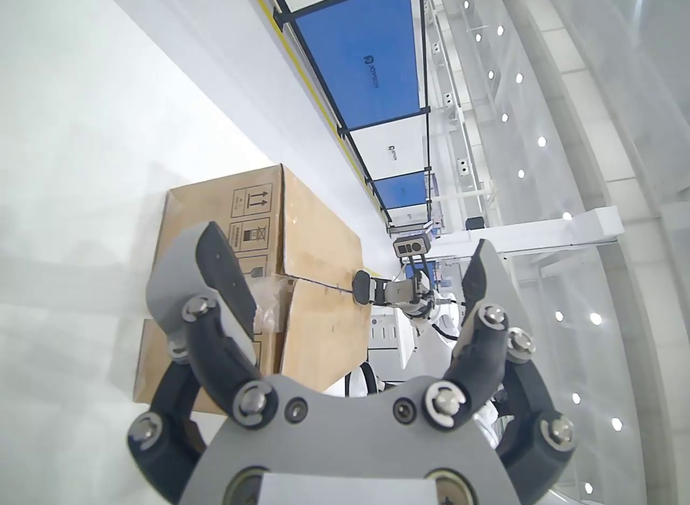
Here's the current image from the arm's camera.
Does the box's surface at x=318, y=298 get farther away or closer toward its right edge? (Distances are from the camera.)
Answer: Farther away
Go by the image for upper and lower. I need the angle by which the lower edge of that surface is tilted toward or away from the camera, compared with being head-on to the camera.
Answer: 6° toward
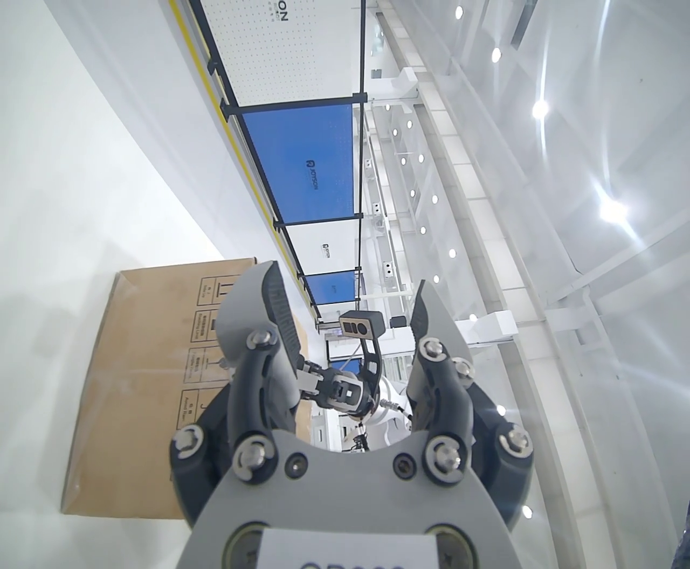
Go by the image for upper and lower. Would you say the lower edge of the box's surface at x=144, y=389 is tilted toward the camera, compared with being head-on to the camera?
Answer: Yes
